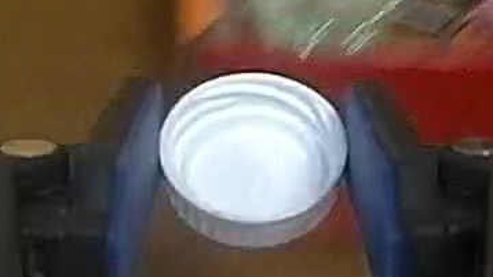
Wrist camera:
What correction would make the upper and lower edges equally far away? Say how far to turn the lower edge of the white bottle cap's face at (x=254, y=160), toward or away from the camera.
turn it away from the camera by 14 degrees

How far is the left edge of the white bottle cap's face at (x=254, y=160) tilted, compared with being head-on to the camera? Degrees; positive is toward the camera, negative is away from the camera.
1

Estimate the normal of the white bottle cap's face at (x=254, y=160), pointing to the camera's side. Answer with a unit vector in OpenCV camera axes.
x=0.00, y=-0.27, z=-0.96

